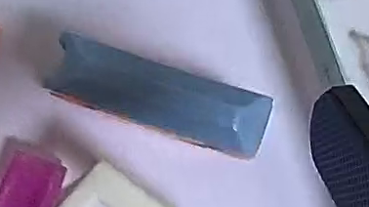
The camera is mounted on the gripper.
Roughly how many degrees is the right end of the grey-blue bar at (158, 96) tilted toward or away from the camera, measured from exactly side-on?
3 degrees away from the camera

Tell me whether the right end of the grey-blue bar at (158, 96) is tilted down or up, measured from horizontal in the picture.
Down

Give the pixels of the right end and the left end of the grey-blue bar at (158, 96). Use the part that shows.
(265, 132) and (51, 56)

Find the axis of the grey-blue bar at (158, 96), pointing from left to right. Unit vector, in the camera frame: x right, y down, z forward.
[0.94, 0.34, 0.09]

